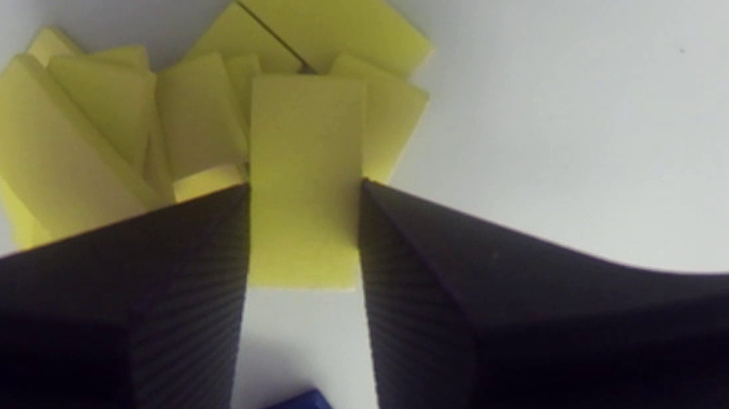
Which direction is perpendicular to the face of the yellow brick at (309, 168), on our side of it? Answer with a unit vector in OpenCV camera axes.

[0.12, 0.24, -0.96]

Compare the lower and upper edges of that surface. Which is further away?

The lower edge

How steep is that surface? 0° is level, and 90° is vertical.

10 degrees

